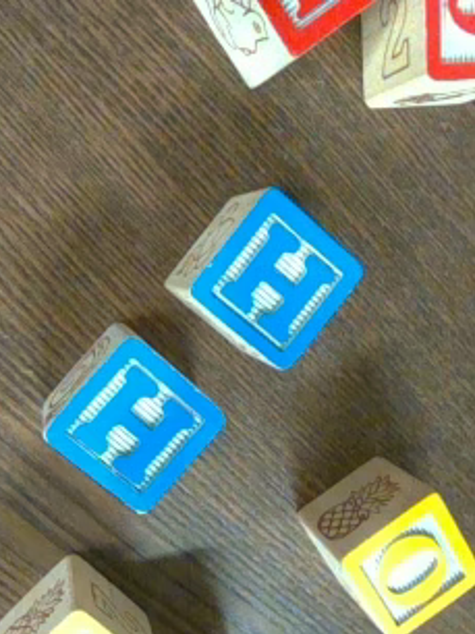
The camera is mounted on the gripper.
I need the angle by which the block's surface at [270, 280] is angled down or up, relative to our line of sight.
3° down.
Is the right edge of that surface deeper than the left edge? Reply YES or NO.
YES
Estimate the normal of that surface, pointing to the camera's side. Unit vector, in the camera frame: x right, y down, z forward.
[0.26, 0.10, -0.96]
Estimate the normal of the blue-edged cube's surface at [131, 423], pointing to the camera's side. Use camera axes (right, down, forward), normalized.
[0.28, 0.10, -0.95]
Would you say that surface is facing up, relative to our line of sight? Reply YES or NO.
NO
